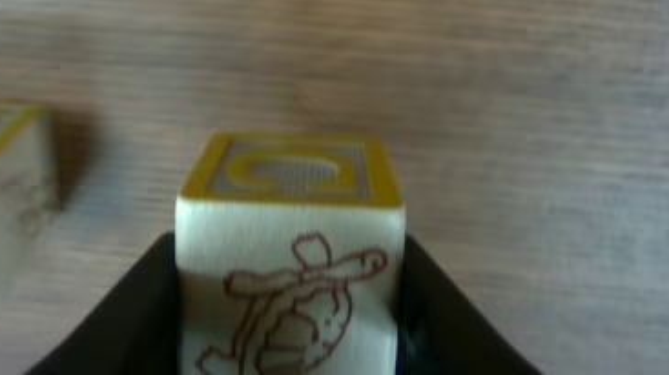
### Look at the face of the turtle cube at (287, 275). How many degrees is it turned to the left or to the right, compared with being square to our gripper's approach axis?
1 deg to the right

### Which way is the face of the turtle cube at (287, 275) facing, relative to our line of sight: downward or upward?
downward

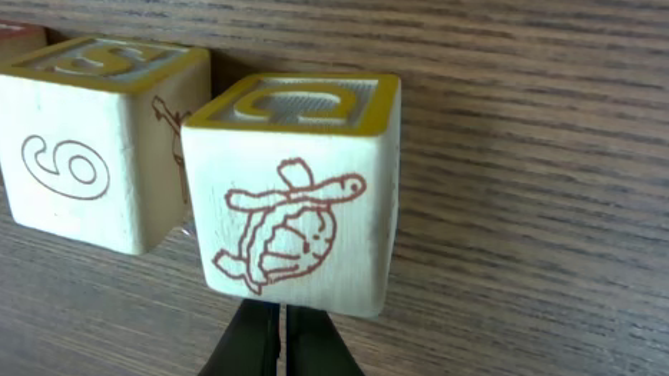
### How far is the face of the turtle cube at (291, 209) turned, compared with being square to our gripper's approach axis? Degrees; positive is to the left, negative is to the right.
13

